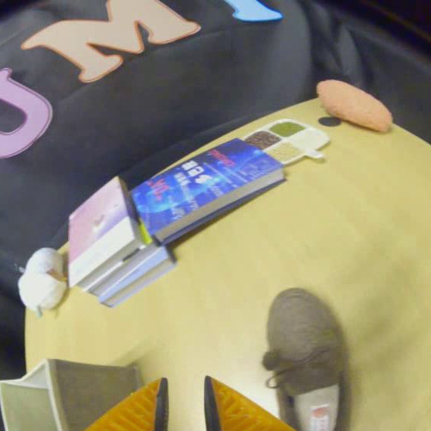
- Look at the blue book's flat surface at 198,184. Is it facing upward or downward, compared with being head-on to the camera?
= Upward
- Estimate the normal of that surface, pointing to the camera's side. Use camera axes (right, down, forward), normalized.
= x=-0.29, y=-0.67, z=-0.68
